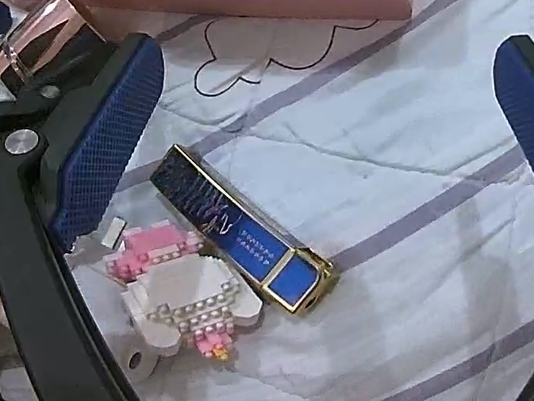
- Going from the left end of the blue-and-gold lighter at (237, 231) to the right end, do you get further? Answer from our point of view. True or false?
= False
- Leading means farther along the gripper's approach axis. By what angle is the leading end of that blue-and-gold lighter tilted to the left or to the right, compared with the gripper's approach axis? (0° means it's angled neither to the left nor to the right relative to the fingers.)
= To the left by 49 degrees
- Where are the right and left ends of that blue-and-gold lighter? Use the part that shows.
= (319, 300) and (161, 156)
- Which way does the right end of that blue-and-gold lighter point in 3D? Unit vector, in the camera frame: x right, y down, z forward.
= x=0.69, y=0.62, z=-0.37
